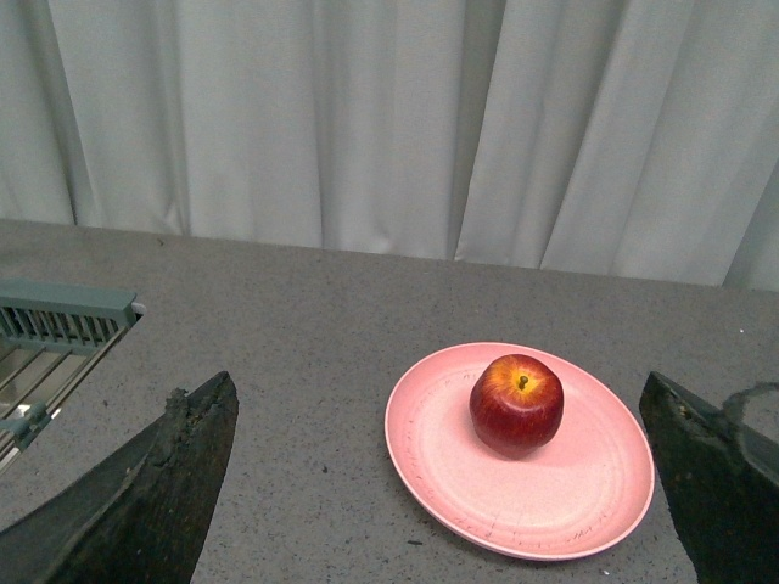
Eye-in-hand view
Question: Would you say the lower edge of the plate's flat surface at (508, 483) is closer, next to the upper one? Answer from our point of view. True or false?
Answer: True

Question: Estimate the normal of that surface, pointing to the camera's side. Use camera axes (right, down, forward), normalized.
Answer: [0.05, -0.80, -0.60]

